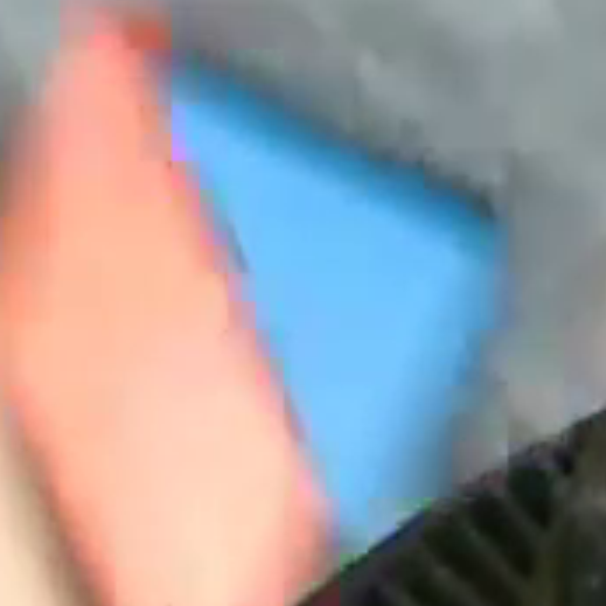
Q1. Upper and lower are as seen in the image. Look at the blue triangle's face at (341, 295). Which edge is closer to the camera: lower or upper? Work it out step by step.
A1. Normal (right, down, forward): [-0.36, 0.24, -0.90]
Result: the upper edge

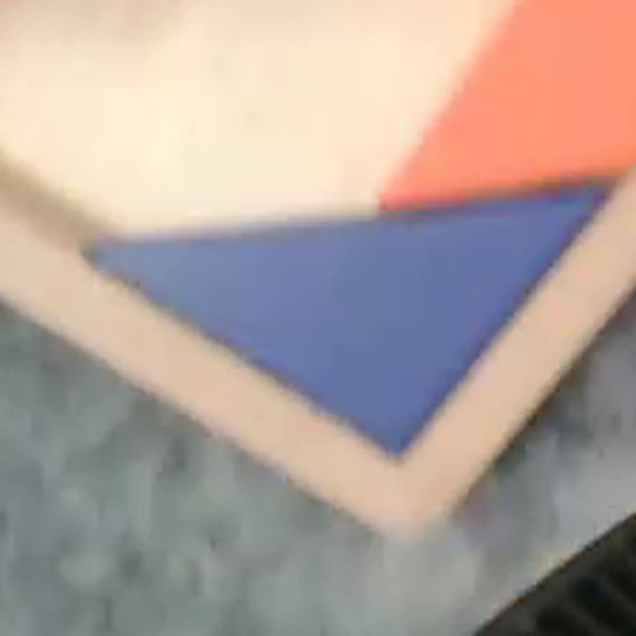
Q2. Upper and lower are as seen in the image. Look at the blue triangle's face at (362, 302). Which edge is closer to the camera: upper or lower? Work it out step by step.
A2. Normal (right, down, forward): [-0.26, 0.22, -0.94]
Result: the upper edge

